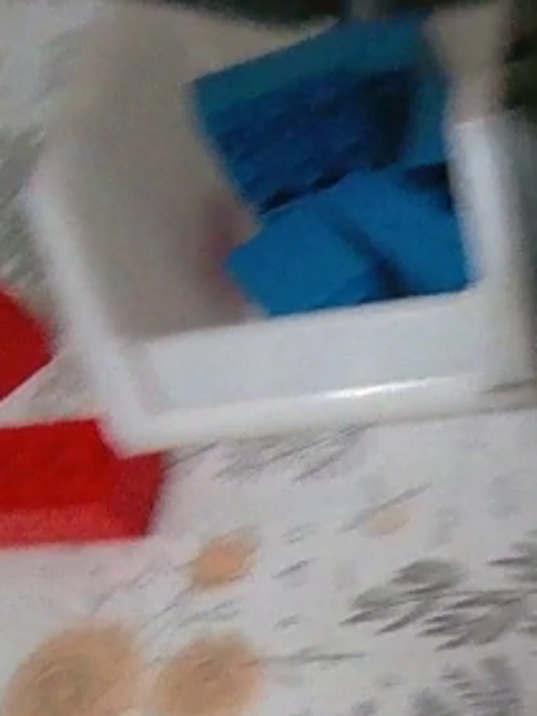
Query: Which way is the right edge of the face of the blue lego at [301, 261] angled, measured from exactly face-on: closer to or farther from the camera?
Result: closer to the camera
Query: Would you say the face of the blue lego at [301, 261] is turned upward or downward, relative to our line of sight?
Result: upward
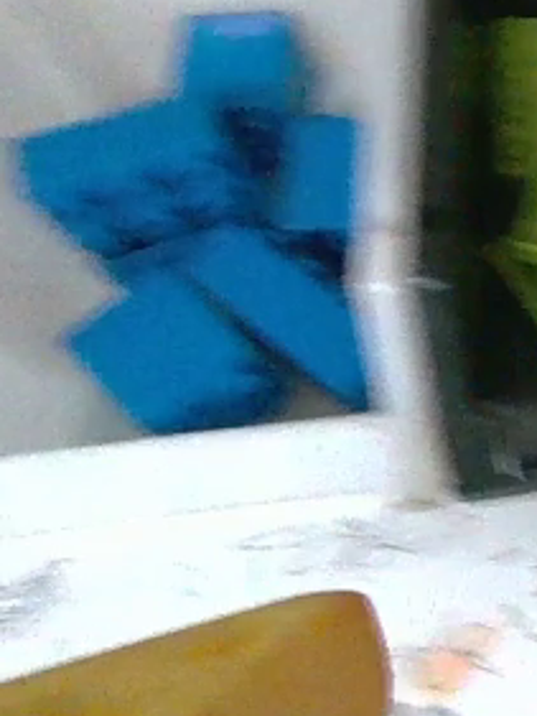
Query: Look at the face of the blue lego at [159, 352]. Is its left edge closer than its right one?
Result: no
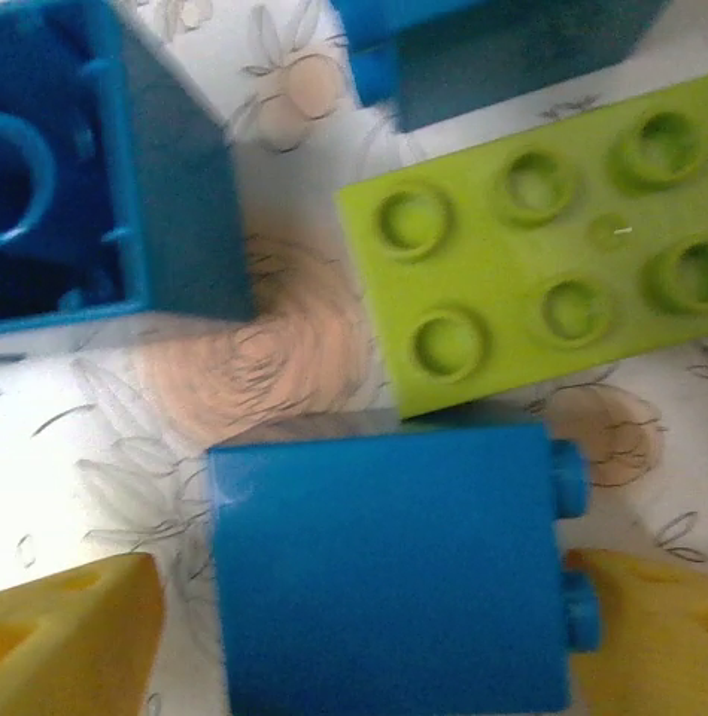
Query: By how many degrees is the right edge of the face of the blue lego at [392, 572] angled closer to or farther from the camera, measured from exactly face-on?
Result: closer to the camera by 1 degree
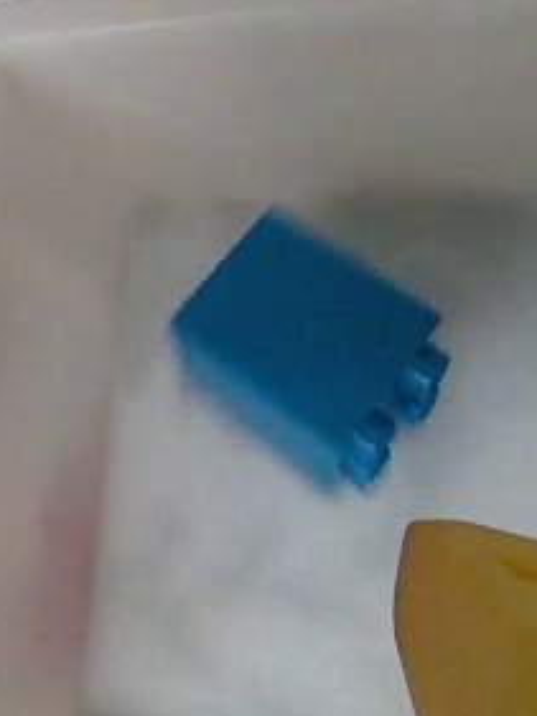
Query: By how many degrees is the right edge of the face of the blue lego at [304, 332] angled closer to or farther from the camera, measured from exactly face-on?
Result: closer to the camera by 9 degrees
